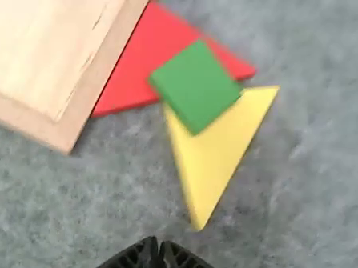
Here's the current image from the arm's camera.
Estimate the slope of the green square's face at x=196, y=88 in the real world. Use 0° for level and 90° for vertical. 3 degrees
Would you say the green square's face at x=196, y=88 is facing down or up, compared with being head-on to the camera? up
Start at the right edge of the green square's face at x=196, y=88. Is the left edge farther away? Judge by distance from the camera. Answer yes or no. no
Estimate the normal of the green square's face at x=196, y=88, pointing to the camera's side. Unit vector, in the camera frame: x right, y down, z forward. x=0.34, y=-0.26, z=-0.90
